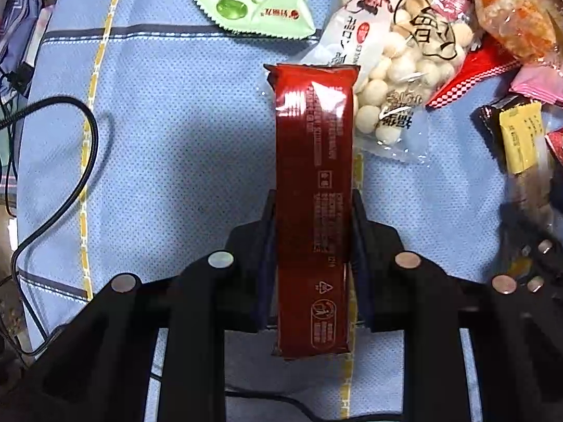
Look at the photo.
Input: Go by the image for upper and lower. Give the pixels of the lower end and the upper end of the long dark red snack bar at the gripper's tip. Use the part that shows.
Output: column 308, row 360 and column 317, row 63
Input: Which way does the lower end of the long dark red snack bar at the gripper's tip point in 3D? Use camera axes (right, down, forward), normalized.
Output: (-0.02, 0.97, 0.23)
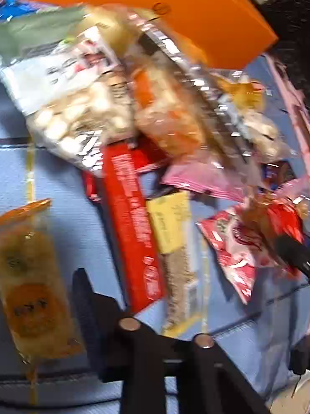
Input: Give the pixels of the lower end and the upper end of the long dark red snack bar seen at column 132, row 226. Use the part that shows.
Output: column 147, row 310 and column 110, row 144
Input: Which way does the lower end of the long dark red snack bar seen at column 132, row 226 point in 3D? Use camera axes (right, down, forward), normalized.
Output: (0.23, 0.96, 0.15)
